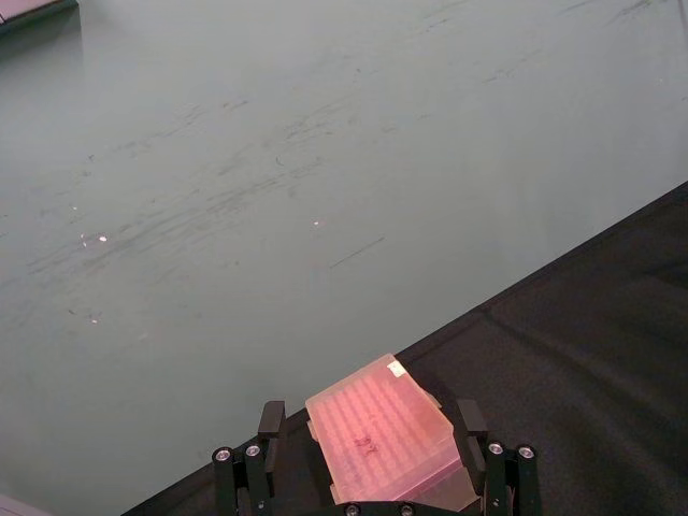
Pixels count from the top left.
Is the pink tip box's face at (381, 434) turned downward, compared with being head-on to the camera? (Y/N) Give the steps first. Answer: Normal (right, down, forward): (-0.35, -0.86, -0.36)
Result: N
